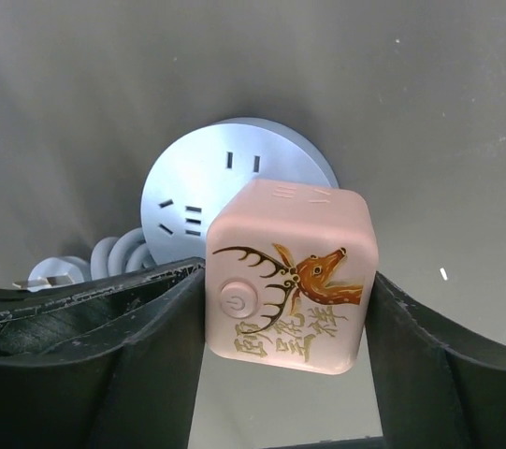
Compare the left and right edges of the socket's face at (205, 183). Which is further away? Left.
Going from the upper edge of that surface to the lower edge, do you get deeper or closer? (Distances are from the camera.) Deeper.
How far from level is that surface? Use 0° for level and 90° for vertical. 0°.
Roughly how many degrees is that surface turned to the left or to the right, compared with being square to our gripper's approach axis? 11° left.
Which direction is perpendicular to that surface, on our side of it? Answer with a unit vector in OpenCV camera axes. x=-0.26, y=0.36, z=-0.90
